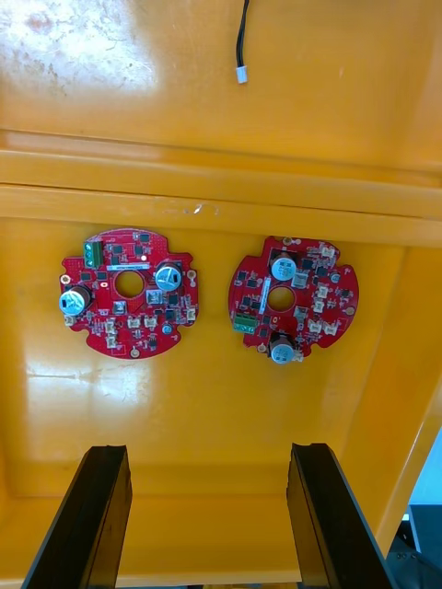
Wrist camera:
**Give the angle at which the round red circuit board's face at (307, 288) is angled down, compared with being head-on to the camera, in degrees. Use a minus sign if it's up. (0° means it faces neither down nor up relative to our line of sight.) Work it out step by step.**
Normal (right, down, forward): x=-0.07, y=0.37, z=-0.93
Result: 21

